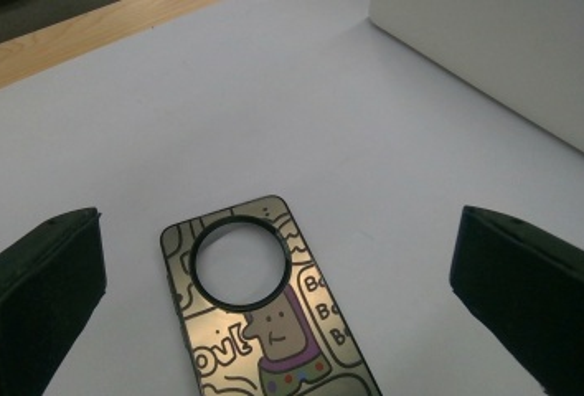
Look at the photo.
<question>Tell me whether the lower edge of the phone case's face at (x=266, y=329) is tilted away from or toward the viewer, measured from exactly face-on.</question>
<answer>Toward the viewer.</answer>
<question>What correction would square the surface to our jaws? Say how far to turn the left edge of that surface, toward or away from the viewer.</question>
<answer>Turn it toward the viewer by 1°.</answer>
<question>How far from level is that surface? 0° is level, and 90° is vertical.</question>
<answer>1°.</answer>
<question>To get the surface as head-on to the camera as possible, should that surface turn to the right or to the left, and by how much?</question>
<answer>Turn it to the left by 3°.</answer>
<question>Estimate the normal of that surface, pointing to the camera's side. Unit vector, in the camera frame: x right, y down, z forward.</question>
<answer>[0.10, -0.51, -0.85]</answer>
